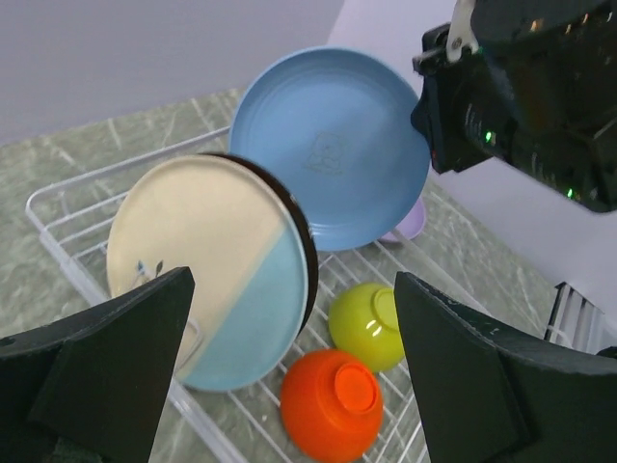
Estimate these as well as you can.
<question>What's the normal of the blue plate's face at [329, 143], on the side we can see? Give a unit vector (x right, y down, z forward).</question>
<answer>[-0.07, 0.29, -0.96]</answer>
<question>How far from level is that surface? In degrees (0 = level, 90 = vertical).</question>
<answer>61 degrees</answer>
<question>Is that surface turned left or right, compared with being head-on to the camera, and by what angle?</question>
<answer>left by 1 degree</answer>
